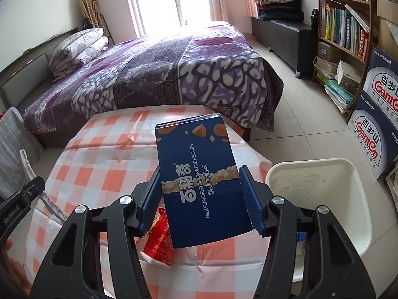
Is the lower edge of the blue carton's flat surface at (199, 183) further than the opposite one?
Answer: No.
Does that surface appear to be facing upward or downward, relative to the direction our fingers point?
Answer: Up.
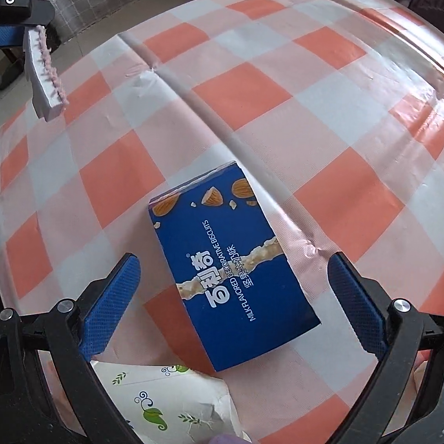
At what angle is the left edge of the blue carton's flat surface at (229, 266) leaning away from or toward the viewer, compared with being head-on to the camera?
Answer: 6° away.
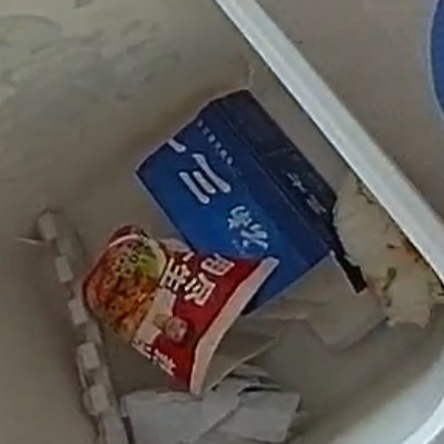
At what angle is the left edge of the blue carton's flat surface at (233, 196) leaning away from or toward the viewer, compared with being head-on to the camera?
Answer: 12° away.
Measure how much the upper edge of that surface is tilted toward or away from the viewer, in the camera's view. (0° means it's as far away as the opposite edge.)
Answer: 6° away.
